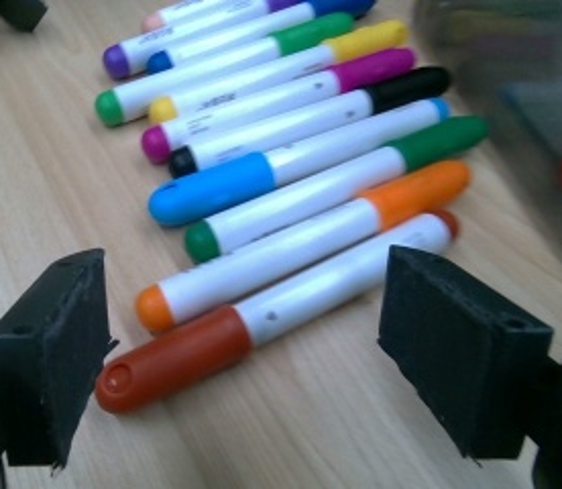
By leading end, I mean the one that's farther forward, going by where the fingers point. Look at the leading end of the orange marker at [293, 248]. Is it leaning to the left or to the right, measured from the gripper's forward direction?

Right

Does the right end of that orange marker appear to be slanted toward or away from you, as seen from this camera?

Away

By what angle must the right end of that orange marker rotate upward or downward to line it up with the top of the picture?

Turn it down by 24°

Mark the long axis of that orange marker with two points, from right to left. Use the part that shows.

[468, 170] and [138, 316]

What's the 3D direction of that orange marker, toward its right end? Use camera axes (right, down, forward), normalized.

x=0.85, y=-0.38, z=0.36

